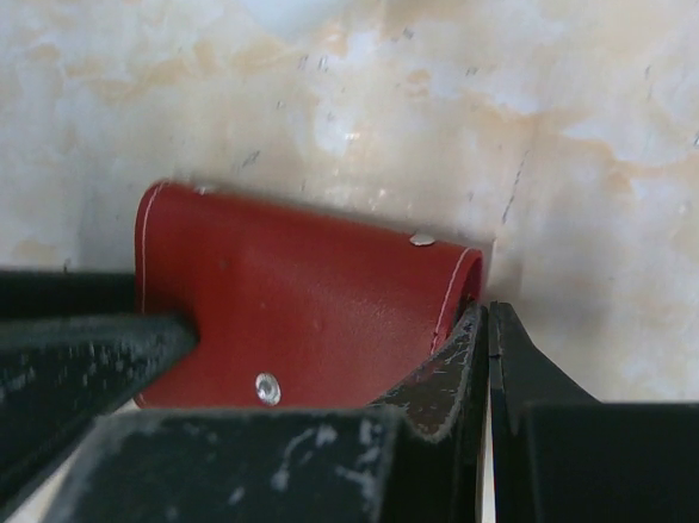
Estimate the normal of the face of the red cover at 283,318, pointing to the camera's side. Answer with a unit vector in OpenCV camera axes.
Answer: [-0.55, 0.14, -0.82]
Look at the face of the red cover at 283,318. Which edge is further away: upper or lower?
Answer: lower
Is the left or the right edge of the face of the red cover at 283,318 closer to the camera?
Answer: right
